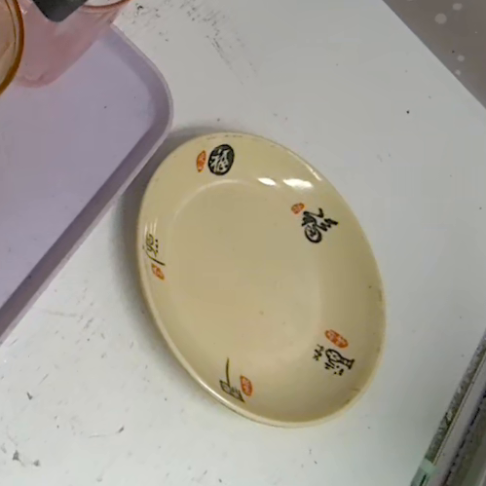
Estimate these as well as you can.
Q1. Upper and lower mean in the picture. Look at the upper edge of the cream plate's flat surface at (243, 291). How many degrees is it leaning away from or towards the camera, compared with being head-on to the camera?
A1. 20° away from the camera

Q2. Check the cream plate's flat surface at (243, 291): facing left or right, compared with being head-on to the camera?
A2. right

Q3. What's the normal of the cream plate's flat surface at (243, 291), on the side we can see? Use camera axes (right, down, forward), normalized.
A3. [0.57, -0.33, -0.75]

